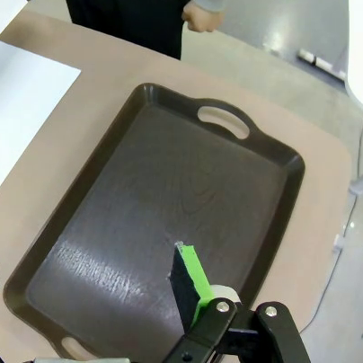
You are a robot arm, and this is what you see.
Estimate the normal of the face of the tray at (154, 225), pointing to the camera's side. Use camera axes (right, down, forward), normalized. [0.12, -0.33, -0.94]
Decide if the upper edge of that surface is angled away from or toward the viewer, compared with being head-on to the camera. away from the viewer
